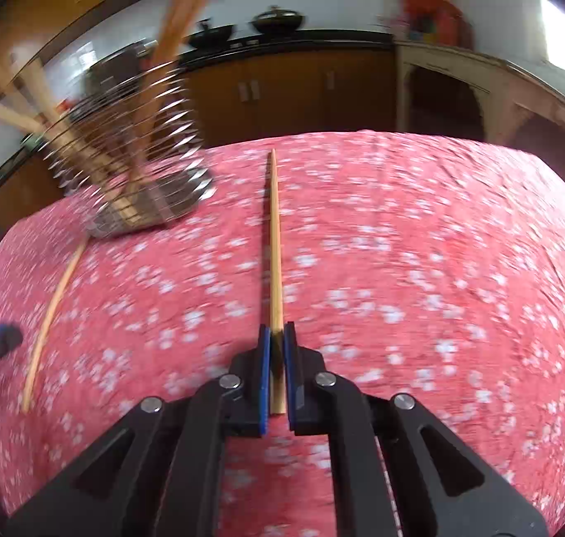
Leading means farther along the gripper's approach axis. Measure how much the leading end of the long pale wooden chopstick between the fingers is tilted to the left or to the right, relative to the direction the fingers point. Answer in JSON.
{"direction": "left", "degrees": 1}

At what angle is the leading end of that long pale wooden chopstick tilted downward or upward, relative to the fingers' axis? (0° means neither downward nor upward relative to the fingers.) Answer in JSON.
{"direction": "up", "degrees": 35}

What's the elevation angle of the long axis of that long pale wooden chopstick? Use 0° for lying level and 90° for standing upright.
1°.

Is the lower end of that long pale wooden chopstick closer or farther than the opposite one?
Closer.

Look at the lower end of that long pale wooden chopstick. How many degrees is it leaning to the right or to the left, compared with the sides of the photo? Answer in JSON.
{"direction": "right", "degrees": 1}

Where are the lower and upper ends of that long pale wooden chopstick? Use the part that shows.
(278, 413) and (273, 149)

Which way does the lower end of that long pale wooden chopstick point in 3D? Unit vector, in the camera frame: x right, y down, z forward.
(0.03, 0.76, -0.65)

